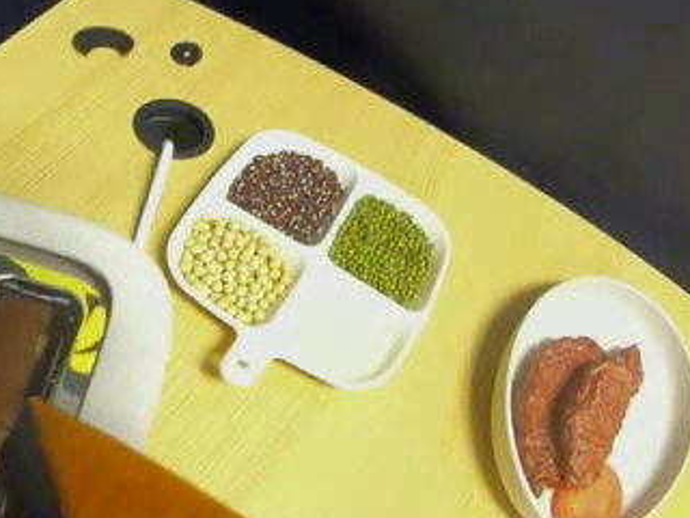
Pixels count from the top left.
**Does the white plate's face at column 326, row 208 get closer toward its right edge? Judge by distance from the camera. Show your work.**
Normal (right, down, forward): [0.42, -0.49, -0.76]
Result: no

